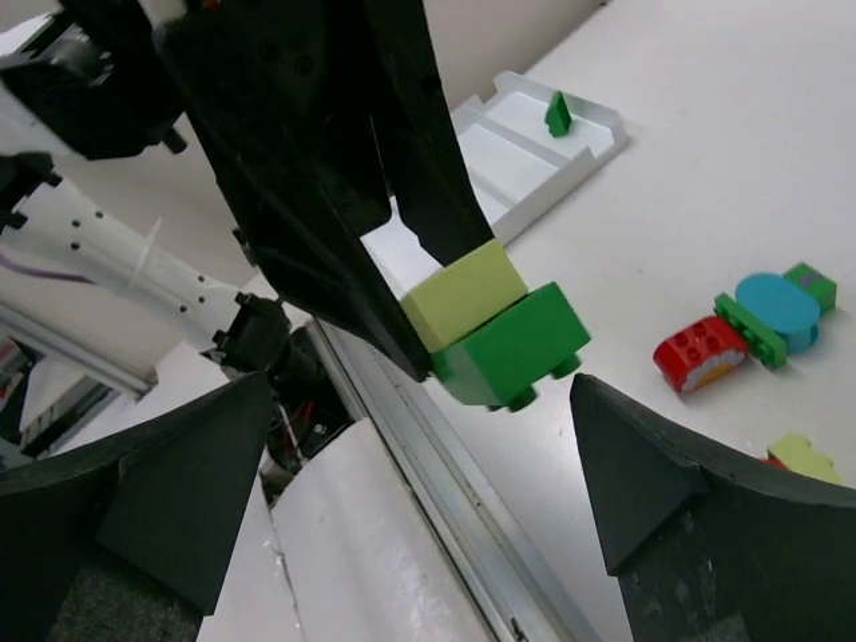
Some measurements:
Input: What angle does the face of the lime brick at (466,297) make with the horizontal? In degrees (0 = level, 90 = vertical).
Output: 50 degrees.
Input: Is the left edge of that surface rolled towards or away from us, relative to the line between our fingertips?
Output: Towards.
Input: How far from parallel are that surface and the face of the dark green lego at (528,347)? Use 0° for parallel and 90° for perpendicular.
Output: 5 degrees.
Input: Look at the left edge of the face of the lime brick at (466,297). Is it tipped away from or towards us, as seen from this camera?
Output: Towards.
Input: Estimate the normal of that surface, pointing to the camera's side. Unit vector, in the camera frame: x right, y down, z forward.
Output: [0.18, -0.13, -0.98]
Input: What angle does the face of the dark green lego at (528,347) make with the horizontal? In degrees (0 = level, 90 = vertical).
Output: 45 degrees.
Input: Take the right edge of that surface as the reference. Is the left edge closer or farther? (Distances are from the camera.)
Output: Closer.
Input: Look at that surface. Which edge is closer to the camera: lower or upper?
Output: Lower.
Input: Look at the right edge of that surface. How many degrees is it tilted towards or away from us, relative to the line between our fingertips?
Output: Away by 8 degrees.
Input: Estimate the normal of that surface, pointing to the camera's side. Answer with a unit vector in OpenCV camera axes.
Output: [0.12, -0.19, -0.98]
